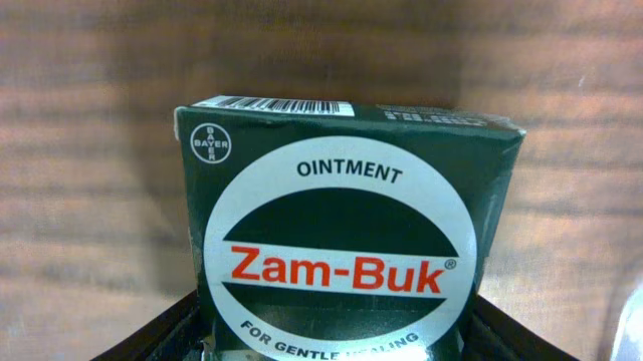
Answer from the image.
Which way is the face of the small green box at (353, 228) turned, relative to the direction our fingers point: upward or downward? Up.
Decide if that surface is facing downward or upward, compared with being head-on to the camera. Down.
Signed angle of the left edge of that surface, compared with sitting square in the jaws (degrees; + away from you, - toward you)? 0
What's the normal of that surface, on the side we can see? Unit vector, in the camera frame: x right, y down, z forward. x=0.00, y=0.29, z=-0.96
